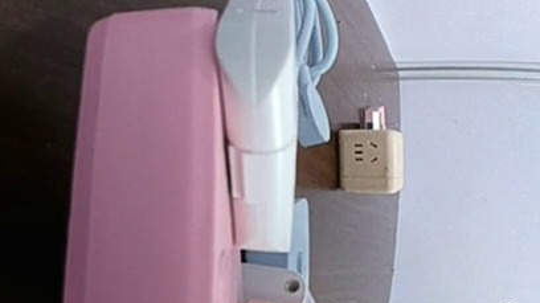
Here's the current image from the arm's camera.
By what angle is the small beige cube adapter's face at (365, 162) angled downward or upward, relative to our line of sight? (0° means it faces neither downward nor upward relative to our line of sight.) 2 degrees down
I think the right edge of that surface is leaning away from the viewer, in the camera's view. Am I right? no
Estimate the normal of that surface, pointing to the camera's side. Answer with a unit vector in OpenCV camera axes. x=-0.40, y=0.02, z=-0.91
